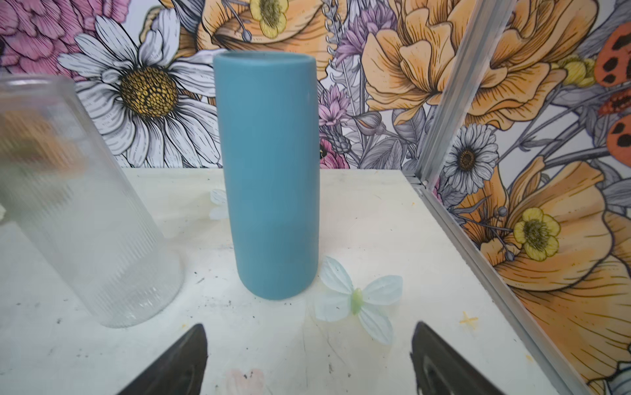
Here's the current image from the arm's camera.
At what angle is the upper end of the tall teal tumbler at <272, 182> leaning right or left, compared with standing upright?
0°.
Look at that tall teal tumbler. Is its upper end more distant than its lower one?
No.
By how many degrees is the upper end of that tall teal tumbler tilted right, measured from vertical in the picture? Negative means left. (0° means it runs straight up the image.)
-4
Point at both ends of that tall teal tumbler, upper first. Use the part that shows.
<264, 51> and <279, 299>
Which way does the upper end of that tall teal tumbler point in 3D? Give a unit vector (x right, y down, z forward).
[0.05, -0.85, -0.52]
